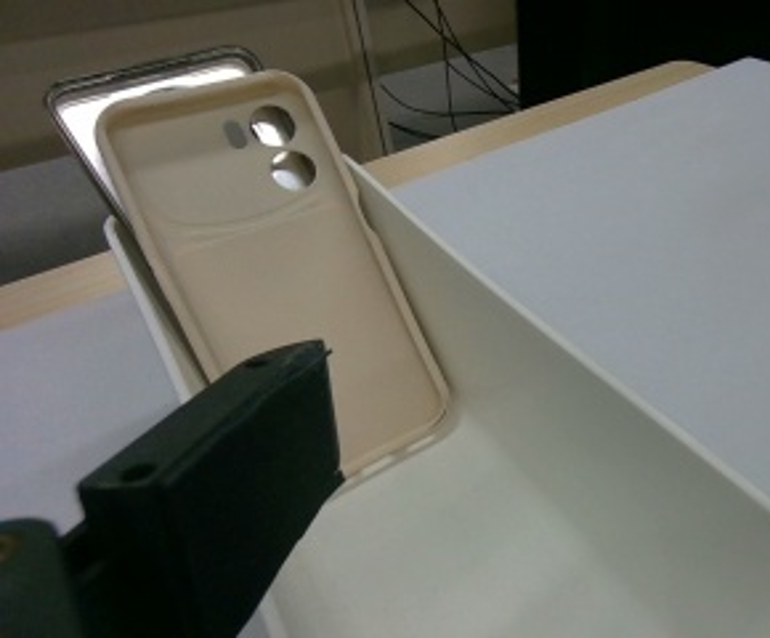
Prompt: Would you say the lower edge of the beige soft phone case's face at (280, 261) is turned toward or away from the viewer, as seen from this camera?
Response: toward the viewer

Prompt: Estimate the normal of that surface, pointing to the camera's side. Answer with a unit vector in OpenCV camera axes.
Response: [0.11, -0.13, -0.99]

